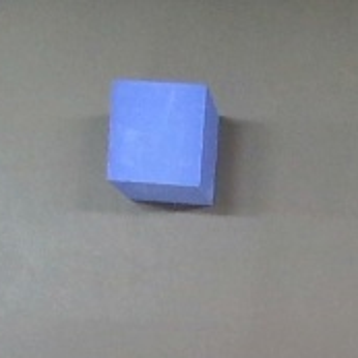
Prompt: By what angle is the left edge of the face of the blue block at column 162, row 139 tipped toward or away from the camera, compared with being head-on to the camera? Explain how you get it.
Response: Normal (right, down, forward): x=-0.21, y=-0.11, z=-0.97
Result: away from the camera by 13 degrees

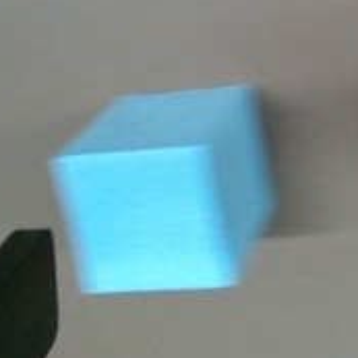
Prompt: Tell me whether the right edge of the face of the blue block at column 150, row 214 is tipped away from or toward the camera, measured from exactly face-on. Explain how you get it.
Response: Normal (right, down, forward): x=-0.33, y=0.40, z=-0.86
Result: toward the camera

